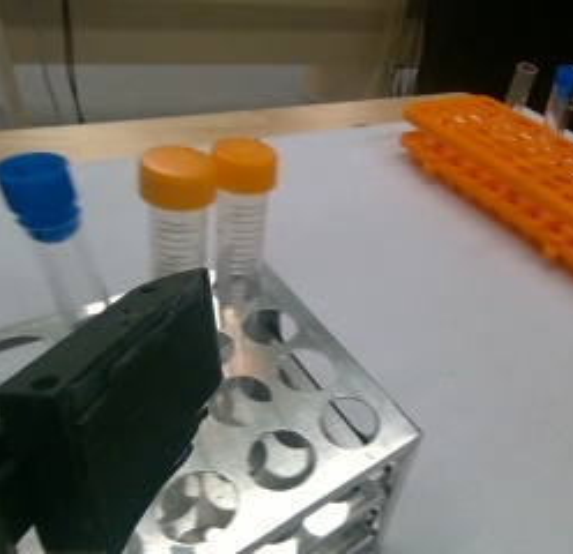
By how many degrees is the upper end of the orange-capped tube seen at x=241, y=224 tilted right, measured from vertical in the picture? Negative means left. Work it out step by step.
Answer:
Ends: upper x=246, y=138; lower x=237, y=308
Result: 3
